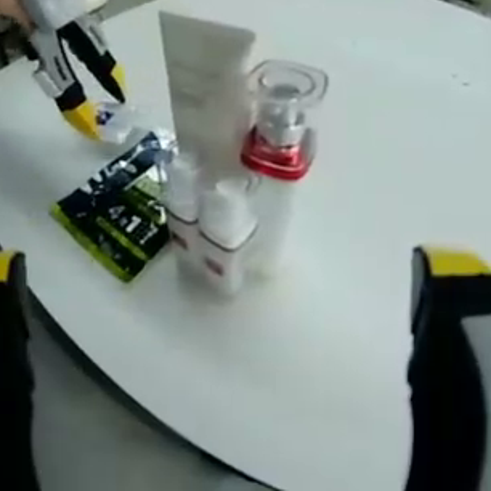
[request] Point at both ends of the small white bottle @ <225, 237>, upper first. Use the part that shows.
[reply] <228, 178> and <223, 295>
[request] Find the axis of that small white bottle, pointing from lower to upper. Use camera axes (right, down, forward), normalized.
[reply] [0.06, -0.62, -0.78]
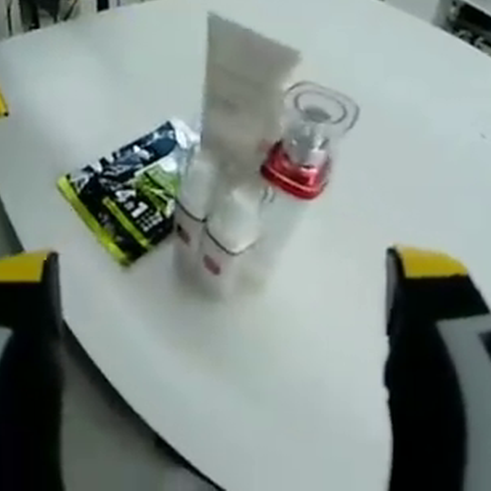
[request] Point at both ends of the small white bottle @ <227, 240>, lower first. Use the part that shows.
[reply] <210, 293> and <244, 186>
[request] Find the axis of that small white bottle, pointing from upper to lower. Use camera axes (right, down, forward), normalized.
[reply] [-0.22, 0.61, 0.77]
